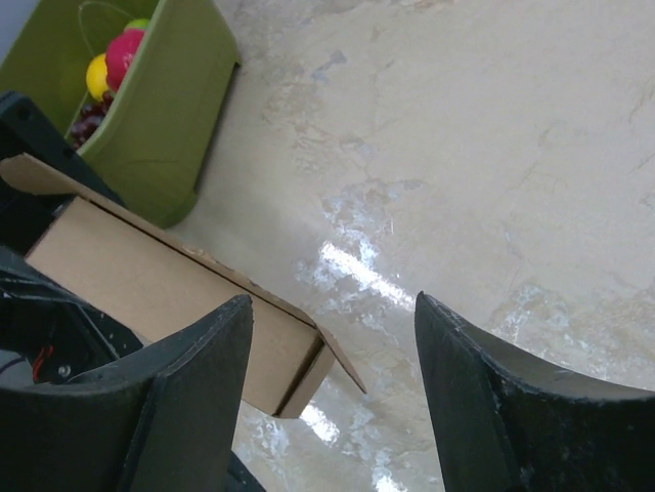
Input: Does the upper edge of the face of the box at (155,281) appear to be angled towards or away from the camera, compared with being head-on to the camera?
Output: away from the camera
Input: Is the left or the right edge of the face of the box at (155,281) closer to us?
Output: the right edge
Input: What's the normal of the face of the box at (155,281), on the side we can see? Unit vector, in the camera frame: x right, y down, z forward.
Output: [-0.07, -0.35, -0.94]
